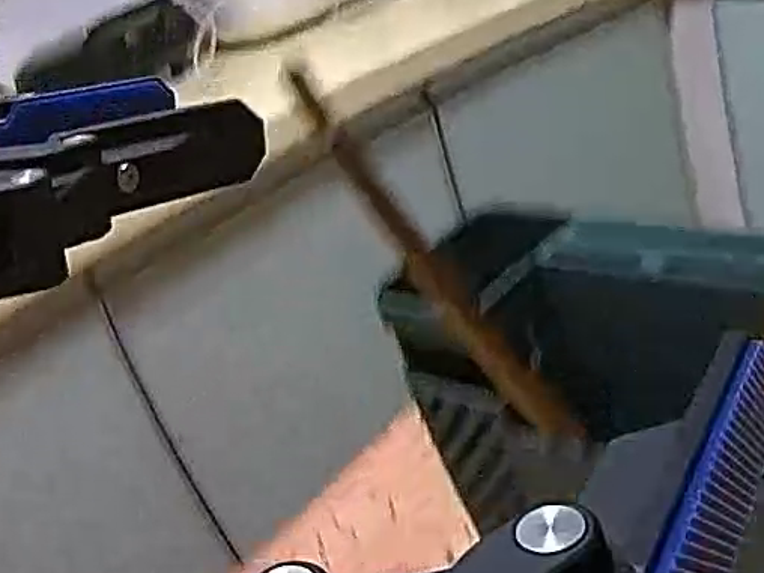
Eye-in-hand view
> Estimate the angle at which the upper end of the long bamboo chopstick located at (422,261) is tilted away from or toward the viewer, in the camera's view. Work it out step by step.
Ends: upper (288,63); lower (574,447)
Axis, lower to upper (right, down, forward): (-0.53, -0.62, -0.58)
Result: 39 degrees toward.
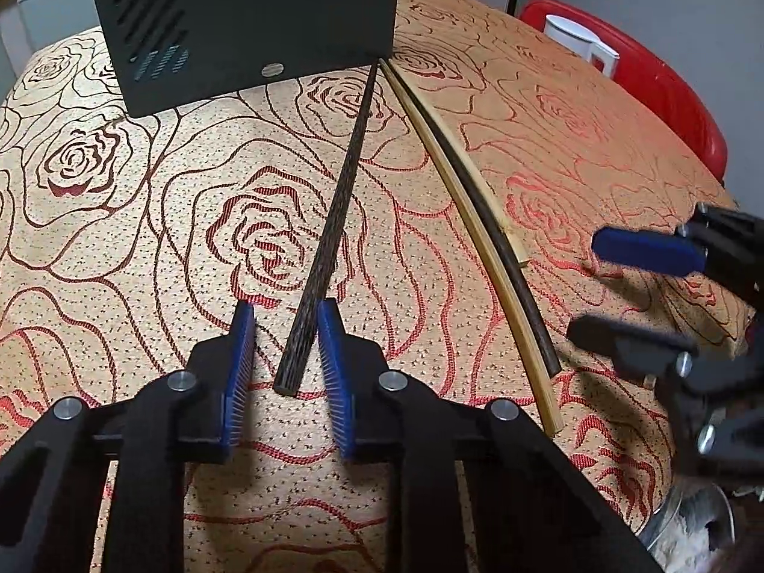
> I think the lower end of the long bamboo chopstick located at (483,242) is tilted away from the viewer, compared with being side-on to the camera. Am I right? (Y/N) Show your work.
Ends: lower (553,435); upper (378,62)
Axis, upper to lower (right, down, forward): (0.24, 0.85, -0.47)
Result: N
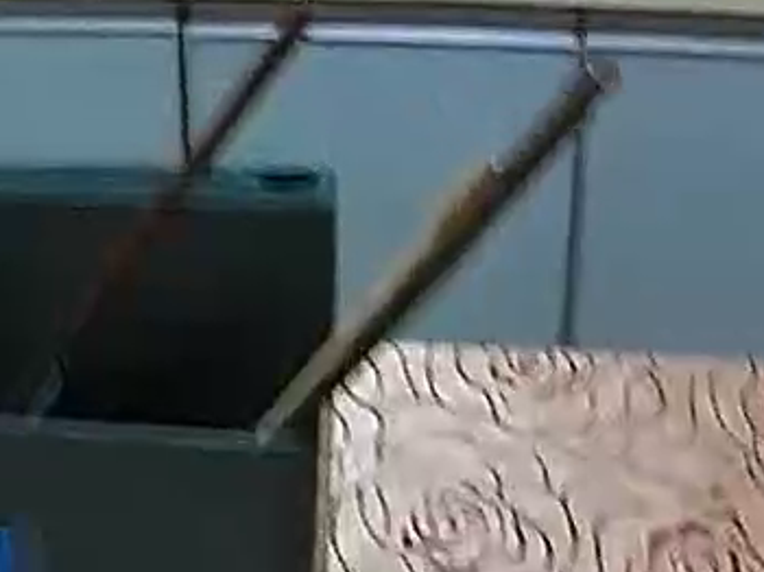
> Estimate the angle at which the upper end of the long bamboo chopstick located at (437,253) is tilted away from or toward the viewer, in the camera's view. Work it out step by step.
Ends: upper (609,64); lower (257,436)
Axis, lower to upper (right, down, forward): (0.58, -0.60, -0.54)
Result: 31 degrees toward.
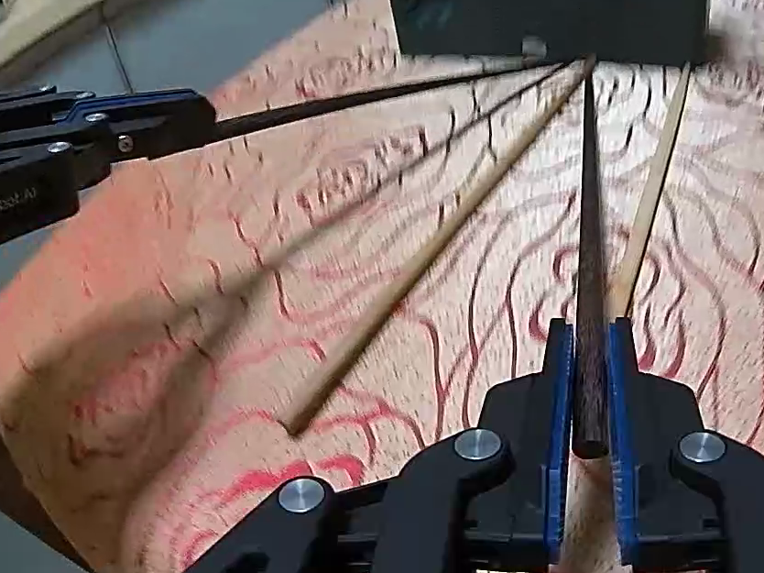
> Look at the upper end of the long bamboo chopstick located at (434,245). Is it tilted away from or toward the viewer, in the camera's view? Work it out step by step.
Ends: upper (594,63); lower (286,432)
Axis, lower to upper (right, down, forward): (0.59, -0.68, 0.44)
Result: Away.
